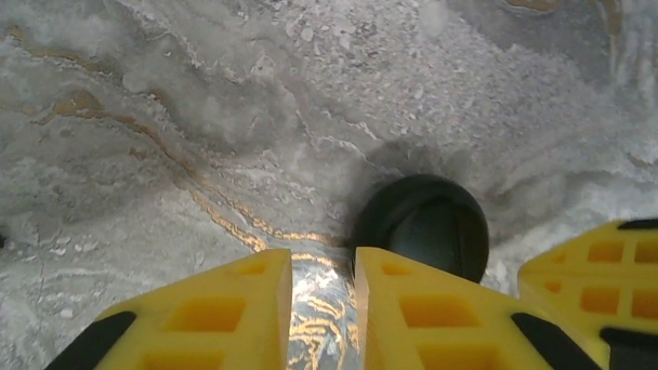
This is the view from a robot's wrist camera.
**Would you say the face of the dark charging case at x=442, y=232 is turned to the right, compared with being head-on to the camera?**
Yes.

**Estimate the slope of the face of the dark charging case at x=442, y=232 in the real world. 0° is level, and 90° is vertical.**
3 degrees.

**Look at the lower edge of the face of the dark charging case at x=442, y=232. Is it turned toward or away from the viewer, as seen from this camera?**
Away.

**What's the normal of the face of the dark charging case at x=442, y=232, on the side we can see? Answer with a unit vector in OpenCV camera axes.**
(0.45, 0.20, -0.87)

